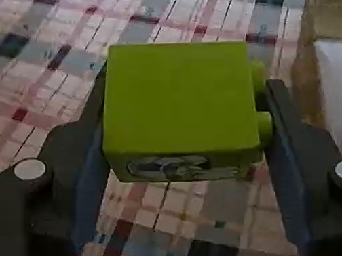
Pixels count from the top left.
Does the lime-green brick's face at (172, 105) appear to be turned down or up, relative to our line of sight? Up
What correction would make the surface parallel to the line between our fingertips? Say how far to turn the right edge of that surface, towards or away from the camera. Turn it towards the camera by 1 deg
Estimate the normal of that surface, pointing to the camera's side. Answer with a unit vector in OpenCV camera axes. (-0.02, -0.33, -0.94)
